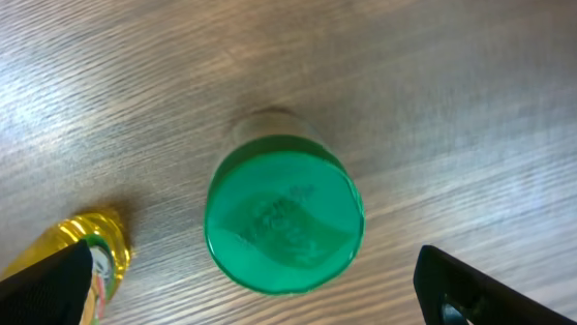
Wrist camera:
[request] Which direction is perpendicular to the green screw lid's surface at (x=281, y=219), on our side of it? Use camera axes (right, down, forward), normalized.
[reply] x=0.11, y=0.32, z=-0.94
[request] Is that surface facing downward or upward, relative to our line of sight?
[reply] Down.
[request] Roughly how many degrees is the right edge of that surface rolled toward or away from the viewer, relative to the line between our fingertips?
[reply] Away by 1°.
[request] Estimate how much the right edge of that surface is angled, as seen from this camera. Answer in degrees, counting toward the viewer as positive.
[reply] -6
